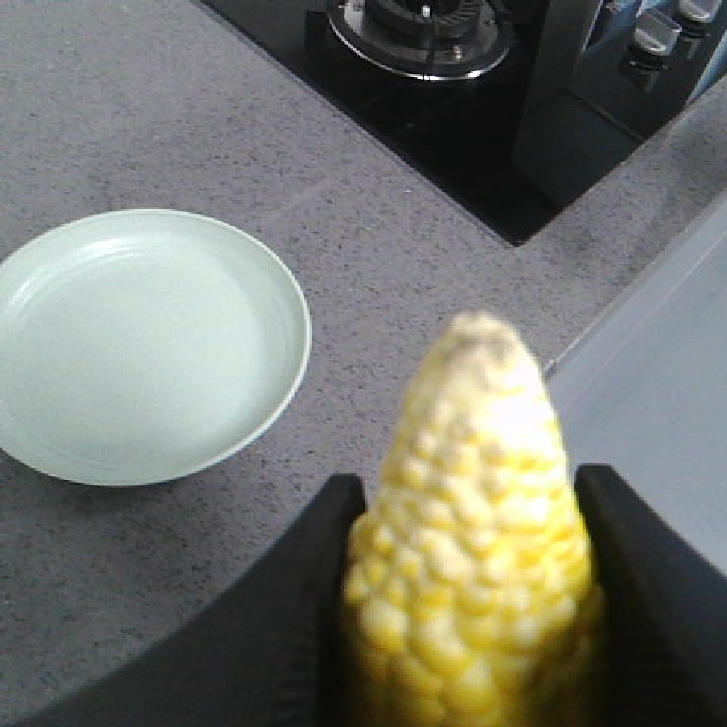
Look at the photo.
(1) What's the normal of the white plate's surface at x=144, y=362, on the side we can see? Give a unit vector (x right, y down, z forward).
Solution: x=0.10, y=-0.51, z=-0.86
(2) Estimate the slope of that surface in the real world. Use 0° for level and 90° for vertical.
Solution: 1 degree
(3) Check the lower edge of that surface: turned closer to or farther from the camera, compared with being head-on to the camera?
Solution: closer to the camera
